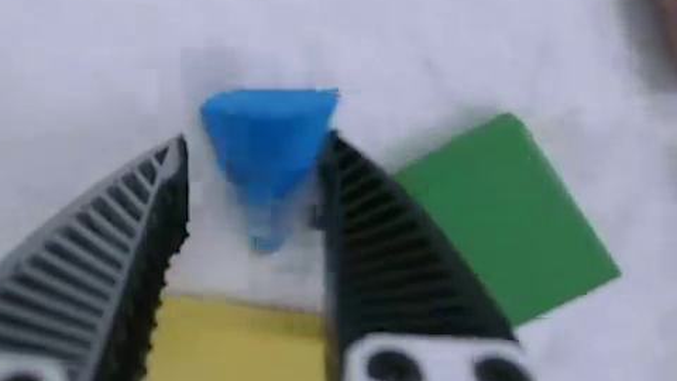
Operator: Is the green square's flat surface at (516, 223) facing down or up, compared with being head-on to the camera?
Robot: Down.
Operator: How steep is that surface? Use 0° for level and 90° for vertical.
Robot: 2°.
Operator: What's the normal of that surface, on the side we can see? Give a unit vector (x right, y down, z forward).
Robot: (0.03, 0.38, -0.92)
